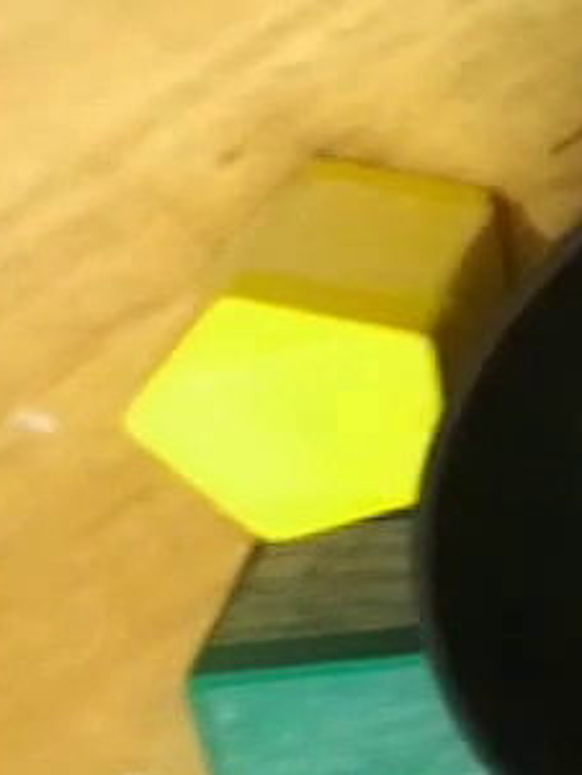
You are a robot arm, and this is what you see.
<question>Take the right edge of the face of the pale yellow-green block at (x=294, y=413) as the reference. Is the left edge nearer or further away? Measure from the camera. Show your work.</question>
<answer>Normal (right, down, forward): [-0.23, 0.56, -0.79]
Result: further away</answer>
